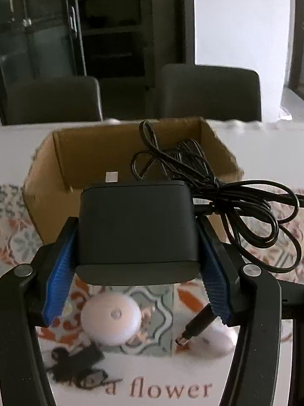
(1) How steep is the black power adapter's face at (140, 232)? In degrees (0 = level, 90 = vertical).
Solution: 12°
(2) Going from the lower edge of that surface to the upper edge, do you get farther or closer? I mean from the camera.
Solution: farther
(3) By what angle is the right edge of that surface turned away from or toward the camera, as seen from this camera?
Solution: toward by 5°
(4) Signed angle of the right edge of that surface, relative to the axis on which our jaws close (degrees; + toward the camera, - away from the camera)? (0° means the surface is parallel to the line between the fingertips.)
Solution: 5
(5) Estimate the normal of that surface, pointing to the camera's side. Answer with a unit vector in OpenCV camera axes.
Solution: [-0.03, -0.56, -0.83]
